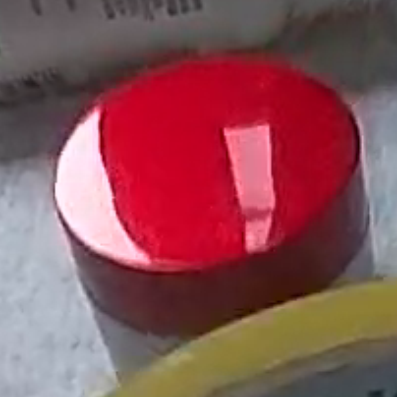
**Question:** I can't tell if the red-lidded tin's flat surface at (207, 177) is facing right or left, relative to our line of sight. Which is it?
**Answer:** left

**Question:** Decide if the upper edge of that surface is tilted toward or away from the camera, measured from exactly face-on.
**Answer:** away

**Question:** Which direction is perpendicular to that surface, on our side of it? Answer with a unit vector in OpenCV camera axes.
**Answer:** x=-0.20, y=-0.67, z=-0.72

